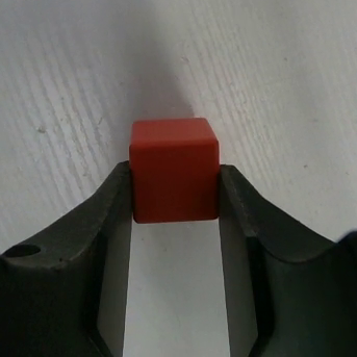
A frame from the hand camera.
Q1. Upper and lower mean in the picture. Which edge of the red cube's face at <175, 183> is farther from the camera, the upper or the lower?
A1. The lower edge

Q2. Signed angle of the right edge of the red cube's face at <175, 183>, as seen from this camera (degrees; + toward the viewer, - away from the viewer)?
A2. -2

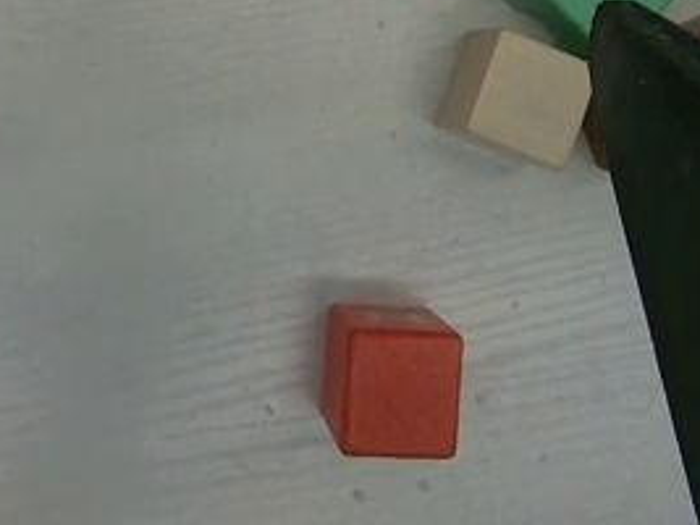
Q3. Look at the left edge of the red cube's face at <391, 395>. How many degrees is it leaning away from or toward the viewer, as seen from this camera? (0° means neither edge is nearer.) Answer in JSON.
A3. {"direction": "toward", "degrees": 17}

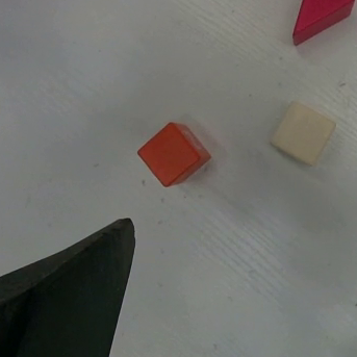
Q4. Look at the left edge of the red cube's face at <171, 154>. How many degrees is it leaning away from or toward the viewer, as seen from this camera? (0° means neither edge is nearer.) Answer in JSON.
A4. {"direction": "away", "degrees": 16}

